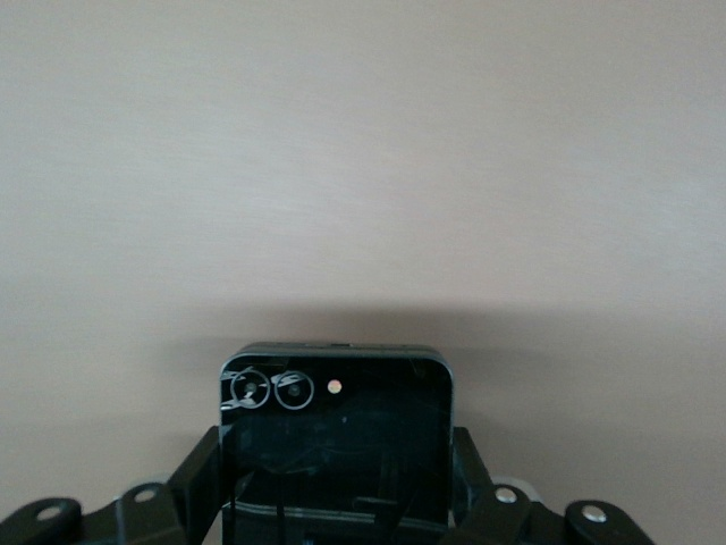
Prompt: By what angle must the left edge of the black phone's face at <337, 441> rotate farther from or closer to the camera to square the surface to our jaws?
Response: Turn it farther from the camera by 1 deg.

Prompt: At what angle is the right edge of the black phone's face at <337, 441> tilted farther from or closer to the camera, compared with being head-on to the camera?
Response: Closer by 3 deg.

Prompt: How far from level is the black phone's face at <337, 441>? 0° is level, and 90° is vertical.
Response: 4 deg.

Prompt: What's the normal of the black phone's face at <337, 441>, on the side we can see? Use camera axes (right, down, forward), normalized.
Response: [0.00, -0.02, -1.00]

